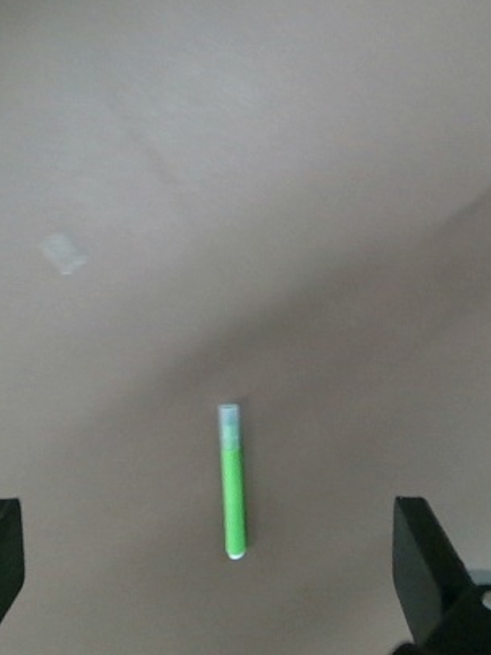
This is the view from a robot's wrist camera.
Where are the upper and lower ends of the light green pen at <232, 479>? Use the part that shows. <227, 404> and <237, 559>
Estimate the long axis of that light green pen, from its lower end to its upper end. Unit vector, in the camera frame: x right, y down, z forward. (-0.06, -0.98, -0.20)
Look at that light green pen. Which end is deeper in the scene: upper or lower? lower
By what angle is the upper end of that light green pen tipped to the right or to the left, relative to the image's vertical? left by 4°
